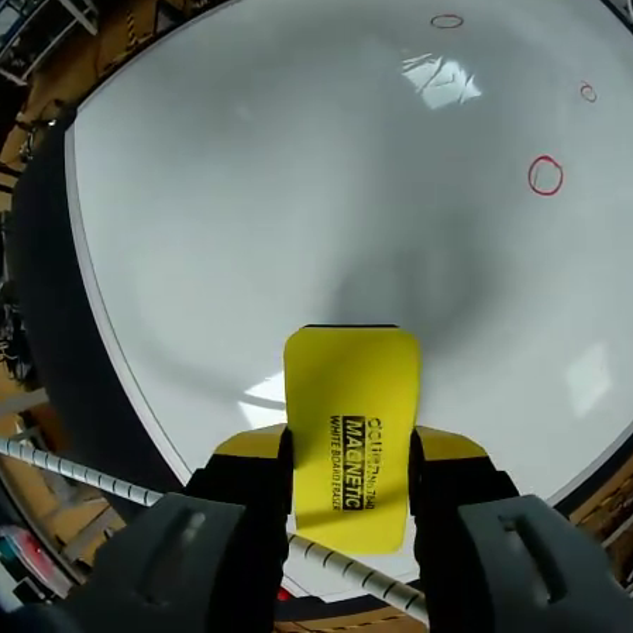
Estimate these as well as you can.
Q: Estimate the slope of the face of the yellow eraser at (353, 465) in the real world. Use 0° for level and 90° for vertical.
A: 2 deg
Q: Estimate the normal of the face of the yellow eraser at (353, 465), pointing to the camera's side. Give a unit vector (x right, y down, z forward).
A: [-0.14, 0.04, -0.99]
